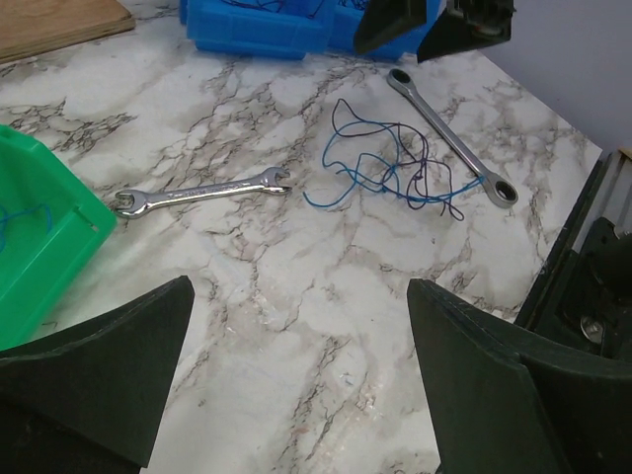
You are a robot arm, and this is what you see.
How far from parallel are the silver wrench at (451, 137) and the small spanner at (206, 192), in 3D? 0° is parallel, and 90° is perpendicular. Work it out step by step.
Ends: upper (390, 71); lower (513, 205)
Axis, lower to upper (right, down, forward): x=-0.56, y=-0.78, z=0.29
Other ends: right (289, 178); left (114, 207)
Other axis, left to right: x=0.86, y=-0.22, z=0.47
Result: 80 degrees
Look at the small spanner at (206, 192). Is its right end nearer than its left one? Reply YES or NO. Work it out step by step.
Ends: right (289, 178); left (114, 207)
Axis, left to right (right, down, forward): x=0.86, y=-0.22, z=0.47
Result: NO
